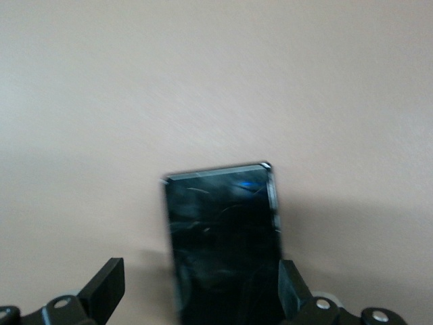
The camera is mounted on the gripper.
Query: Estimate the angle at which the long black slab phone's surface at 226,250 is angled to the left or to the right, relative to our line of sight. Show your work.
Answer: Normal (right, down, forward): x=-0.11, y=-0.01, z=-0.99
Result: left by 5°
